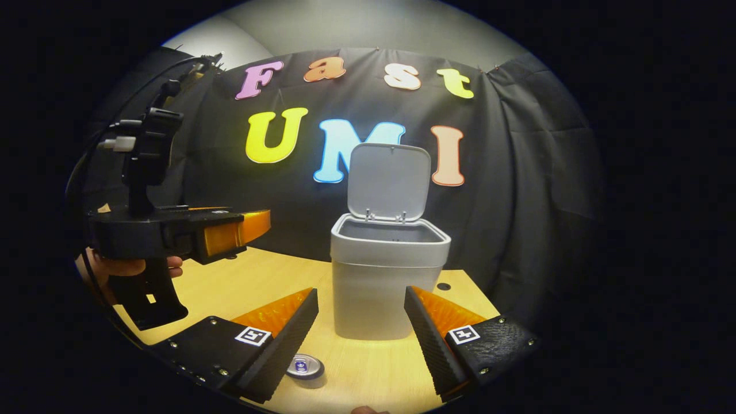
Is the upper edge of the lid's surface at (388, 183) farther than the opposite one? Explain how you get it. Normal (right, down, forward): (0.07, 0.28, -0.96)
Result: No.
